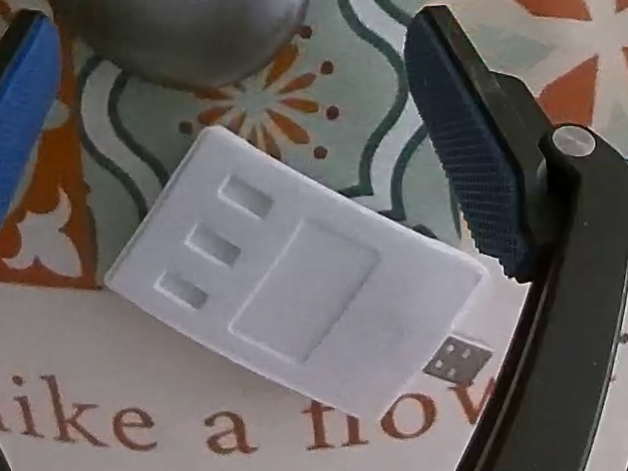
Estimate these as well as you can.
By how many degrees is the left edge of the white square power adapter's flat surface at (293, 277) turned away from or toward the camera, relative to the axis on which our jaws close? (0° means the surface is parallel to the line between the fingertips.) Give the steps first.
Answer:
Normal (right, down, forward): x=0.00, y=0.28, z=-0.96
Line between the fingertips: x=0.99, y=-0.04, z=0.13
Result: 8° away
